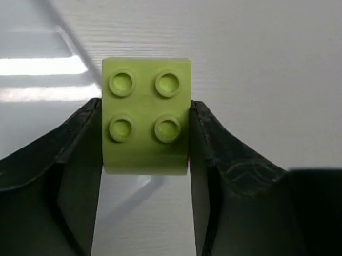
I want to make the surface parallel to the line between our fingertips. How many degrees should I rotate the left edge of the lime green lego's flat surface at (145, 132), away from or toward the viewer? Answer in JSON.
{"turn": "away", "degrees": 1}

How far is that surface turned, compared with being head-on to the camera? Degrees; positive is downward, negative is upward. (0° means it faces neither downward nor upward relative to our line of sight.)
20

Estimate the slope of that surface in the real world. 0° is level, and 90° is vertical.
23 deg

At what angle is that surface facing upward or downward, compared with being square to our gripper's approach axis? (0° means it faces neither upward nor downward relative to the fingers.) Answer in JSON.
{"direction": "up", "degrees": 41}

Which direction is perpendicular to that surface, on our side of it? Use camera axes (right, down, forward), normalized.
x=0.03, y=0.33, z=-0.94

